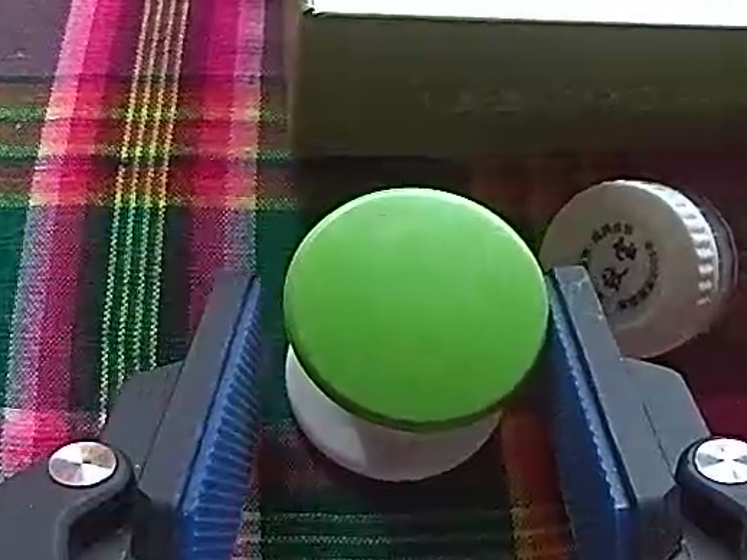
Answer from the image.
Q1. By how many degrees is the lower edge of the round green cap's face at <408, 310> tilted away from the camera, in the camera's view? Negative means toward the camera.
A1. -21

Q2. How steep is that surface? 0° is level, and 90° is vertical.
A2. 4°

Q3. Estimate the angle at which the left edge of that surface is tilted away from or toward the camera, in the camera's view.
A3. toward by 6°

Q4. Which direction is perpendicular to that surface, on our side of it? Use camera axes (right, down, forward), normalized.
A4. [0.06, -0.38, -0.92]

